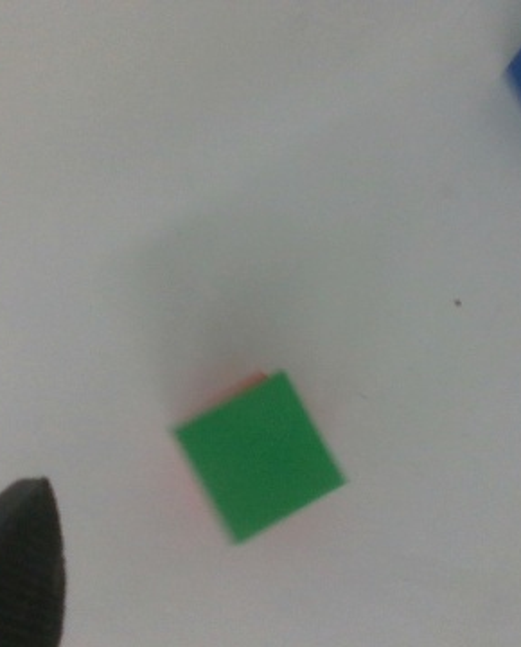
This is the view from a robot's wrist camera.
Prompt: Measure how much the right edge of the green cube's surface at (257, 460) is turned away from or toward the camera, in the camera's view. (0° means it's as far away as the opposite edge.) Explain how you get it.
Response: Normal (right, down, forward): [-0.02, -0.11, -0.99]
Result: 1 deg toward

